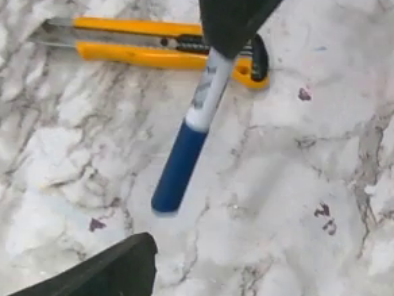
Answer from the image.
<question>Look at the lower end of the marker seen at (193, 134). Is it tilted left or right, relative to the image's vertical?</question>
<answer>left</answer>
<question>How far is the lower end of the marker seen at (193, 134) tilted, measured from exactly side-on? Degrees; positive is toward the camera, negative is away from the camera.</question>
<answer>-24</answer>
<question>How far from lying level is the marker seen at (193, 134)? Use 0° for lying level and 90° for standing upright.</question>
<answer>39°</answer>
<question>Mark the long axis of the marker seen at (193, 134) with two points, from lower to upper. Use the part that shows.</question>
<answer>(161, 214) and (225, 53)</answer>
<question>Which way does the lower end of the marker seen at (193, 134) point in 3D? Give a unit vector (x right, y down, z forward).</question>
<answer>(-0.34, 0.85, 0.41)</answer>
